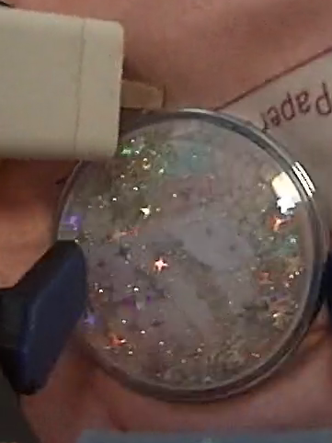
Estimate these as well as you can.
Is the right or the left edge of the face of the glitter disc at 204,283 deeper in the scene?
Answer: Left
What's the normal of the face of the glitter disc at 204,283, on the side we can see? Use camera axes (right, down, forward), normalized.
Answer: (-0.30, 0.01, -0.96)
